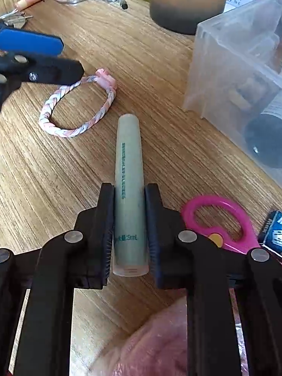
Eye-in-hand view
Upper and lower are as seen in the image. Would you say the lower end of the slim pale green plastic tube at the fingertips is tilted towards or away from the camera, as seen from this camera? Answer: towards
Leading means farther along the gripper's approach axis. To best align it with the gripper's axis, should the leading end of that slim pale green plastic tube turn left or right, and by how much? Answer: turn it left by 1 degree
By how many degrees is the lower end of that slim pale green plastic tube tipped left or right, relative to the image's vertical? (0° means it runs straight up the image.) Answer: 0 degrees
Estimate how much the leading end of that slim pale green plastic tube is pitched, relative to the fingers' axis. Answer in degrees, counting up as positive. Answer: 27
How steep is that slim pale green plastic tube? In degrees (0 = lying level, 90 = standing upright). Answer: 16 degrees
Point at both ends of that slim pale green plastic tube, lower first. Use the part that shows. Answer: (129, 277) and (130, 113)
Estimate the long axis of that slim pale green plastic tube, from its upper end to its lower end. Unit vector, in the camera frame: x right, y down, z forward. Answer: [0.03, 0.82, -0.58]
